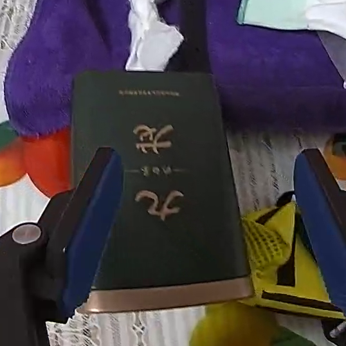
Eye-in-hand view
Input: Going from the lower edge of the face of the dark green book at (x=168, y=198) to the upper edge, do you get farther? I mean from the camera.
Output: Yes
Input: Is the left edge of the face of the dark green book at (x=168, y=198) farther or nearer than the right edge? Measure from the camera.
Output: Nearer
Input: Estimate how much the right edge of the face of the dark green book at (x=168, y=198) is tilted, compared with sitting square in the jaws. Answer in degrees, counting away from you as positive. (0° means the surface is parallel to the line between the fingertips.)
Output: 14
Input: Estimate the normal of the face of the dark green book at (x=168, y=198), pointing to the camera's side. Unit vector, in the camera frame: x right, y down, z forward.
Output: [0.19, -0.33, -0.93]
